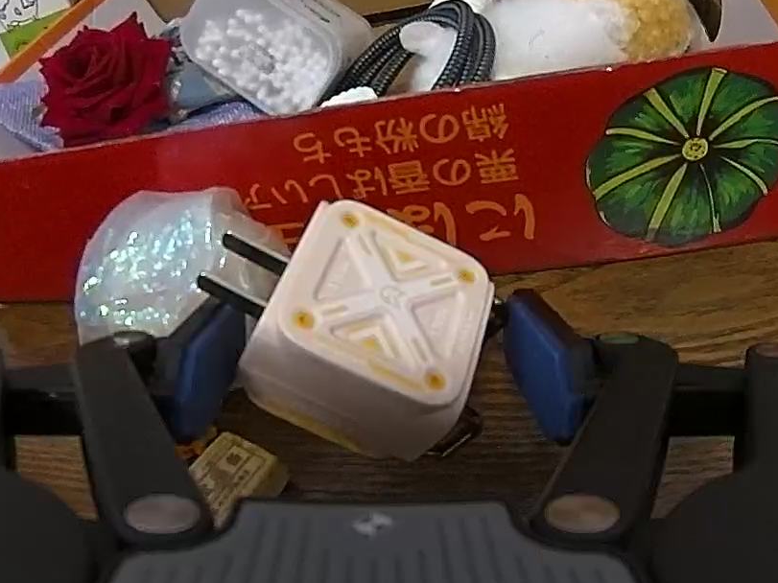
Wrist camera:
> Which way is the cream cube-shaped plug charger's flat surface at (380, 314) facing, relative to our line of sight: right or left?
Right
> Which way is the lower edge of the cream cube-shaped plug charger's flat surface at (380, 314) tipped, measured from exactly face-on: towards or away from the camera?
Towards
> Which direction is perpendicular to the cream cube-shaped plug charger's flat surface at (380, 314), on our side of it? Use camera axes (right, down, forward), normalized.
(0.25, -0.47, -0.84)
